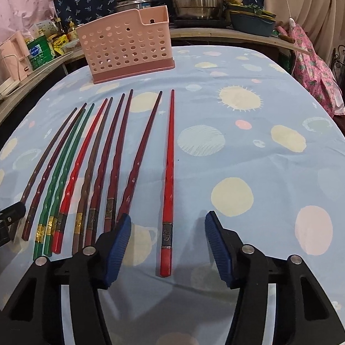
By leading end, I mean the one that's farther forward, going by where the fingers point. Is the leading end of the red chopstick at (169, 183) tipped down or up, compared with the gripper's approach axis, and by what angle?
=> Up by 41°.
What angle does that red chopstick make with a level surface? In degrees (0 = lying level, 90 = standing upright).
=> 0°.
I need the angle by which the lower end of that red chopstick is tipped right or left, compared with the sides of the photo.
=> Left by 2°.
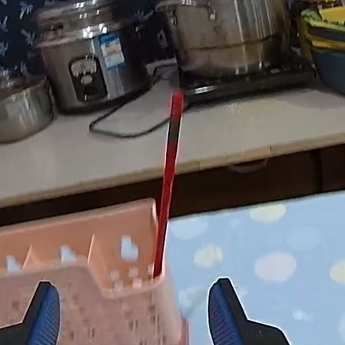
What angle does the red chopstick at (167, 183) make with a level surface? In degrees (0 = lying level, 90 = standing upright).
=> 63°.
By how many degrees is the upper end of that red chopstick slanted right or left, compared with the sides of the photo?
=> Right by 7°.
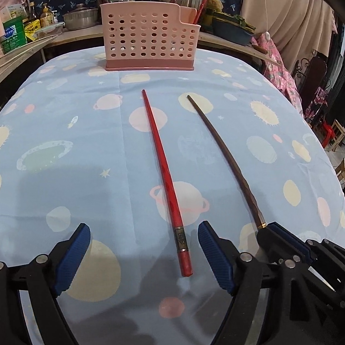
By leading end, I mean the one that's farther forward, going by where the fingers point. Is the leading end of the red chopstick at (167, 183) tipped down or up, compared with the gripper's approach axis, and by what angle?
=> Up by 43°.
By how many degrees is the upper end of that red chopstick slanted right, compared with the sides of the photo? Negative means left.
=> -13
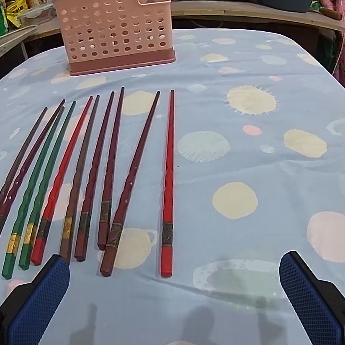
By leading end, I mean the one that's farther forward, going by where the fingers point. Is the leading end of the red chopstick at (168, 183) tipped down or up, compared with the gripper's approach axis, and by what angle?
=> Up by 33°.
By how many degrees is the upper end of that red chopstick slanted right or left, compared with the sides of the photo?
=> Right by 2°.
